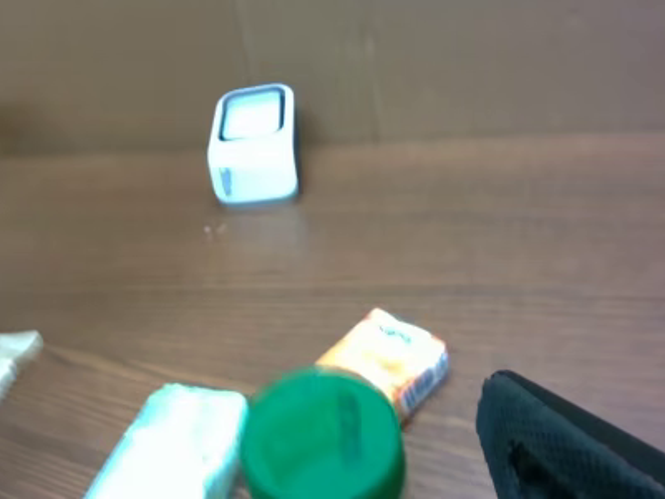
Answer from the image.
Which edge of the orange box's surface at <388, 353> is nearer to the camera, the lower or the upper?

lower

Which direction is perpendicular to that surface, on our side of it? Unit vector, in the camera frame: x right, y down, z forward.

(-0.16, -0.79, -0.60)

